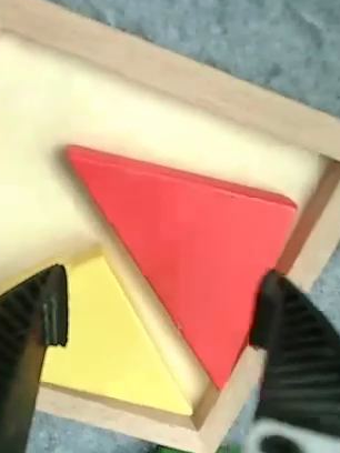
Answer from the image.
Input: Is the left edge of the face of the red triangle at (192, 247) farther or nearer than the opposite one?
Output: nearer
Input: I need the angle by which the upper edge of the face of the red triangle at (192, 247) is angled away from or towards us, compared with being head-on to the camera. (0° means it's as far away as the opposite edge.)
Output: towards by 26°
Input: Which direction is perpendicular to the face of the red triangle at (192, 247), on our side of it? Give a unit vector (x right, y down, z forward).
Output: (0.15, 0.40, -0.90)
